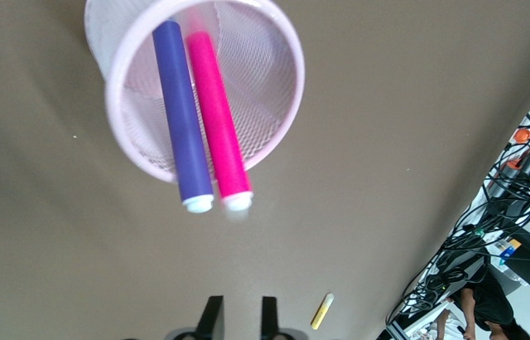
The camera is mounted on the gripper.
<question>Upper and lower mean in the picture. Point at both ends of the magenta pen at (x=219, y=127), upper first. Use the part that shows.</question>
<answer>(x=196, y=32) and (x=239, y=210)</answer>
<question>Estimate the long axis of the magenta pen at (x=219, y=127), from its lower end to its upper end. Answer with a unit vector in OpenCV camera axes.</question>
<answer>[-0.25, -0.91, 0.34]</answer>
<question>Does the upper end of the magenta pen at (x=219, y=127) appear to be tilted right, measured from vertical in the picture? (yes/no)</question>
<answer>No.</answer>
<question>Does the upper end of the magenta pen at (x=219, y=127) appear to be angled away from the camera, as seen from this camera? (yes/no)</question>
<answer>Yes.</answer>
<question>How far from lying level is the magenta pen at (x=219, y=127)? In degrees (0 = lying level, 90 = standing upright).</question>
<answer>59°.</answer>
